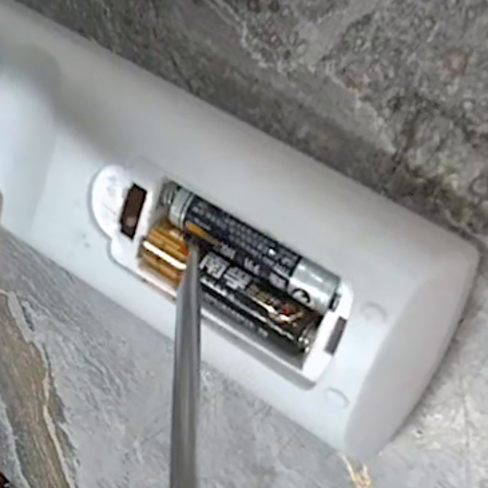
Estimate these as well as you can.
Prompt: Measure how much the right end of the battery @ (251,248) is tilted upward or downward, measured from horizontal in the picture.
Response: 32 degrees downward

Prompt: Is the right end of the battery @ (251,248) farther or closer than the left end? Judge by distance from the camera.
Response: closer

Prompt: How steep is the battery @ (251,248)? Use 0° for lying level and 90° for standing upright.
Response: 0 degrees

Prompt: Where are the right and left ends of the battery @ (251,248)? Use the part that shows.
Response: (333,299) and (170,198)

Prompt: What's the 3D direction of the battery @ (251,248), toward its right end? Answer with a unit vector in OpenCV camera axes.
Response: x=0.79, y=0.46, z=-0.41

